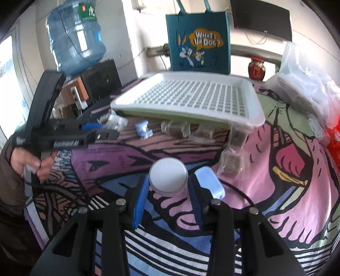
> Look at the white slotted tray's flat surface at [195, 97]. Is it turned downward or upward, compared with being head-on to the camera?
up
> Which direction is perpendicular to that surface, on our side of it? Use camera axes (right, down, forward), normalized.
x=-0.12, y=-0.74, z=-0.67
